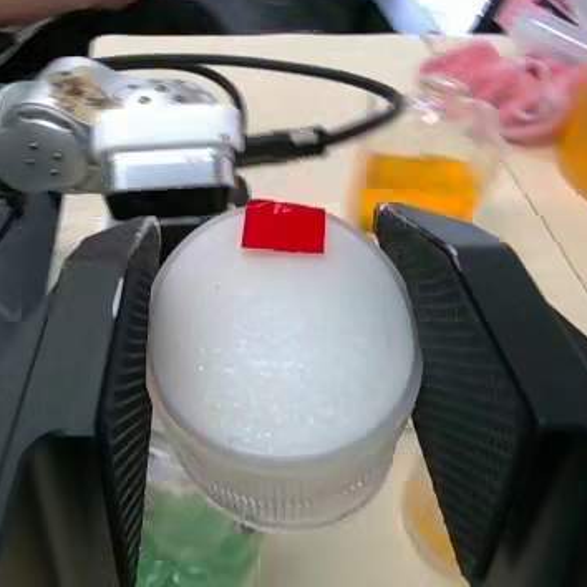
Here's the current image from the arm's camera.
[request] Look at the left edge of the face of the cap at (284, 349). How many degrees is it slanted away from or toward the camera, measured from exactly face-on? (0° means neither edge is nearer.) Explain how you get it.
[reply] Normal (right, down, forward): x=0.01, y=-0.47, z=-0.88
Result: 0°
